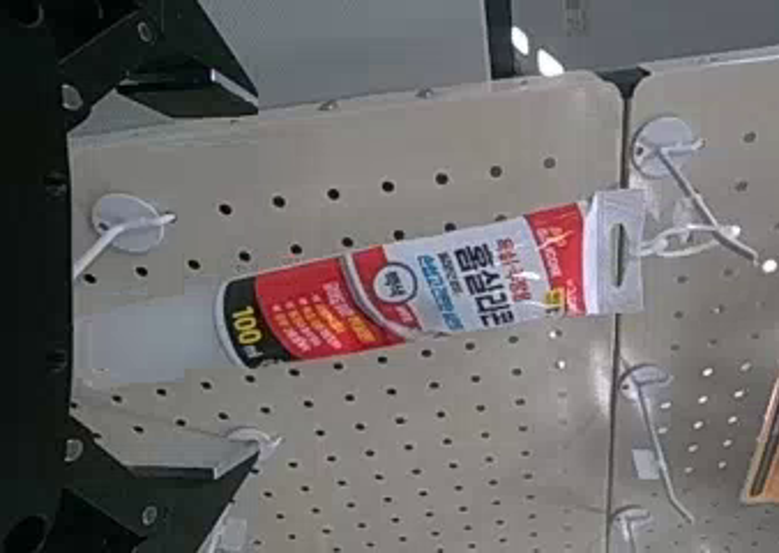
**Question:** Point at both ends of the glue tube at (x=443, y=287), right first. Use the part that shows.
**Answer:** (x=652, y=241) and (x=218, y=336)

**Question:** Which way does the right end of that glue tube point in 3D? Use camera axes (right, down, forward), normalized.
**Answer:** [0.97, -0.21, -0.15]

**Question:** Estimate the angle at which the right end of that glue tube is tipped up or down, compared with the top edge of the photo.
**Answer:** Up by 12 deg

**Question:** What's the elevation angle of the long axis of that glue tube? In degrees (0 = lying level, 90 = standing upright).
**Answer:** 3 deg

